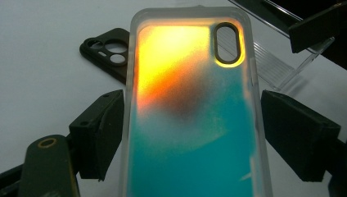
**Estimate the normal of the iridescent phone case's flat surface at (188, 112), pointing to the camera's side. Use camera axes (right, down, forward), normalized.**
(-0.04, -0.28, -0.96)

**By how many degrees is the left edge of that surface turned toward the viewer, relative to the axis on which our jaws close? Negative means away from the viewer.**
-2

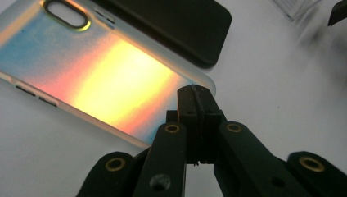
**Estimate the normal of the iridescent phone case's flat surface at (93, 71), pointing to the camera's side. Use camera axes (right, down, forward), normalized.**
(0.35, -0.29, -0.89)

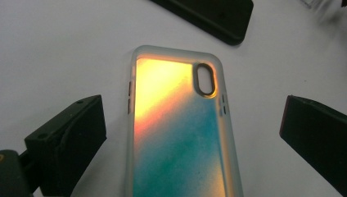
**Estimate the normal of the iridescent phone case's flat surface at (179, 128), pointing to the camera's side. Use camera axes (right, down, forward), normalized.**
(0.28, -0.37, -0.89)

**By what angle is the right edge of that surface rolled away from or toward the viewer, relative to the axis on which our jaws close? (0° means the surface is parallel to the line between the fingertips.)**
16° away.

